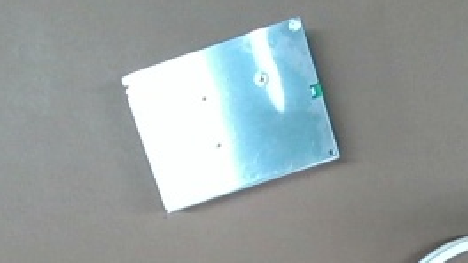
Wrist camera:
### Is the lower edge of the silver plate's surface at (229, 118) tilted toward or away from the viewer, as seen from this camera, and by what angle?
3 degrees toward

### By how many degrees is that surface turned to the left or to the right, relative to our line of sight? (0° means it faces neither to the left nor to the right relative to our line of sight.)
4 degrees left

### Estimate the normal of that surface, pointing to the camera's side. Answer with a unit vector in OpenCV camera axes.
(-0.06, -0.03, -1.00)

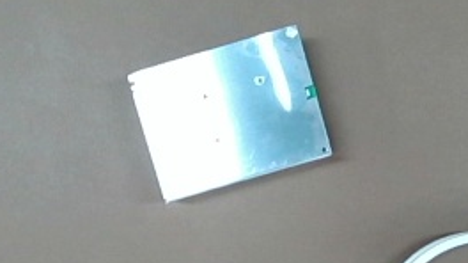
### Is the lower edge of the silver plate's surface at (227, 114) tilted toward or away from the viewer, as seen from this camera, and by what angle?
3 degrees toward

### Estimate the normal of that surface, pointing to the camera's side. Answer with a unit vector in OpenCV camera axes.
(-0.08, -0.04, -1.00)

